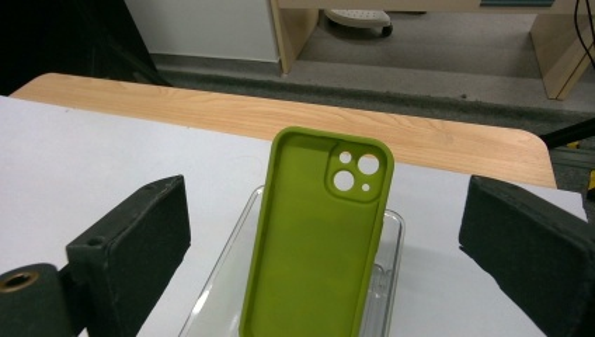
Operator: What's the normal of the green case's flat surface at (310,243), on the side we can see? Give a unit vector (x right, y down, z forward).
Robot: (-0.25, -0.03, -0.97)
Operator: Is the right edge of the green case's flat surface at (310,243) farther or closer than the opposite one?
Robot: Closer.
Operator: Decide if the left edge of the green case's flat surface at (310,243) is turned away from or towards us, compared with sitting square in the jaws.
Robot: Away.
